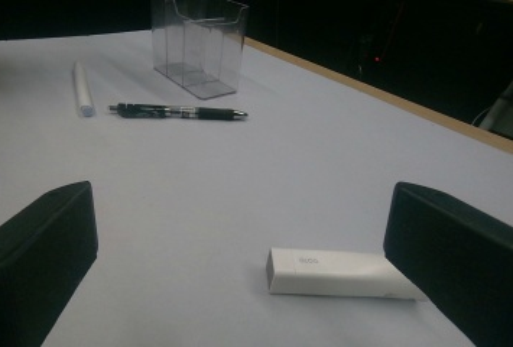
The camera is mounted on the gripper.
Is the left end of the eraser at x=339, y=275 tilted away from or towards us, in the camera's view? towards us
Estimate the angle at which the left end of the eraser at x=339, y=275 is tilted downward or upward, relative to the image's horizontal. 4 degrees upward
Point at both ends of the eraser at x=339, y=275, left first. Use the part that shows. x=266, y=270 and x=424, y=280
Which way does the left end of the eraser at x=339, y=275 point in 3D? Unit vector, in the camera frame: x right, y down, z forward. (-0.99, -0.07, -0.15)
